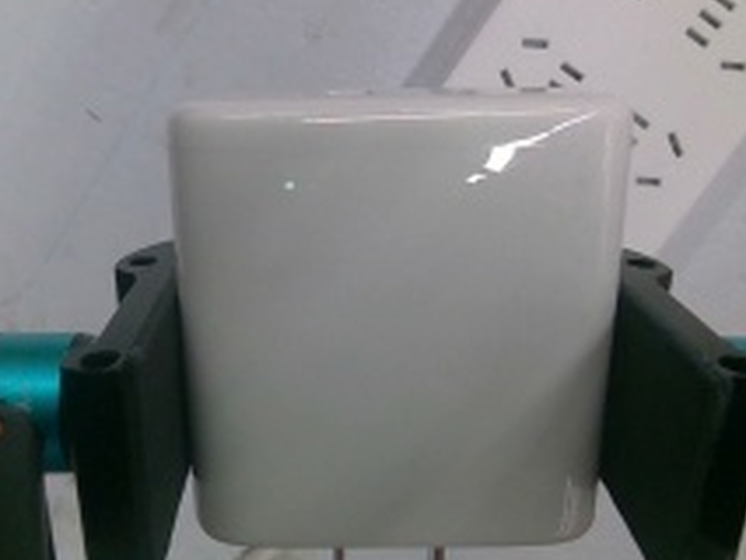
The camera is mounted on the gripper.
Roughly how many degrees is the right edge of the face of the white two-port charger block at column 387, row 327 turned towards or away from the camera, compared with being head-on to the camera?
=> 3° away
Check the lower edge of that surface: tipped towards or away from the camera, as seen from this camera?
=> away
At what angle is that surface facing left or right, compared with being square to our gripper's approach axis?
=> 2° left
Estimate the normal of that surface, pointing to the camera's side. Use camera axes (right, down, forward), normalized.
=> (0.04, 0.28, -0.96)
